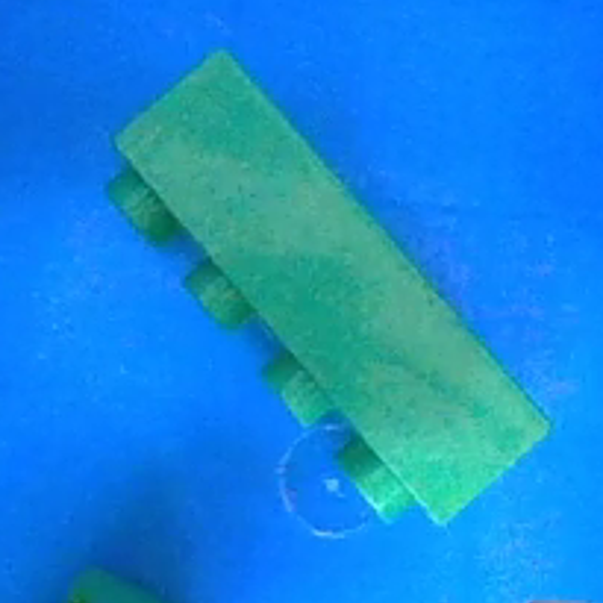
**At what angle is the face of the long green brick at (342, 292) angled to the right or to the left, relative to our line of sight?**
right by 3 degrees

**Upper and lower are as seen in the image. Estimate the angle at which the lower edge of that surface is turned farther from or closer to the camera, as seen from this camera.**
closer by 1 degree

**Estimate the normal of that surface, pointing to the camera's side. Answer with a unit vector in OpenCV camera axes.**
(0.02, -0.01, -1.00)

